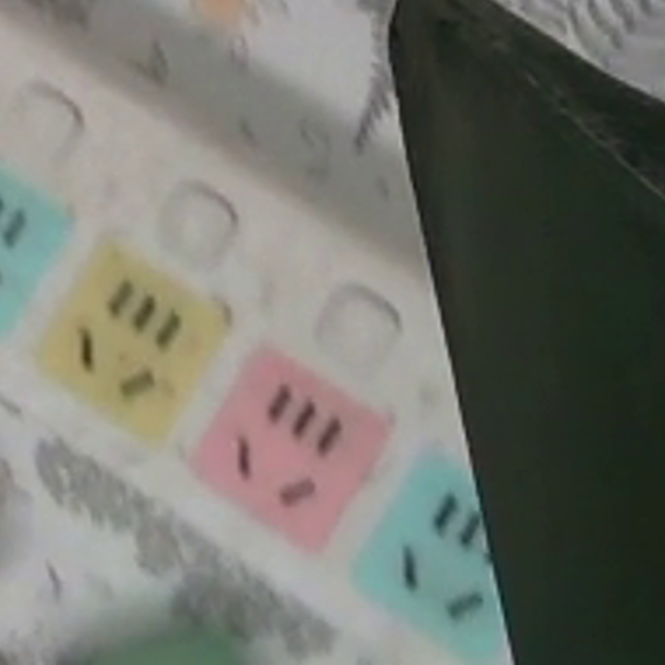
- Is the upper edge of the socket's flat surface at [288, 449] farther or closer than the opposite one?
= Closer.
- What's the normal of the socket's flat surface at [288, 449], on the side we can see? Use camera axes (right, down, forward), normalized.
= x=-0.01, y=0.26, z=-0.96
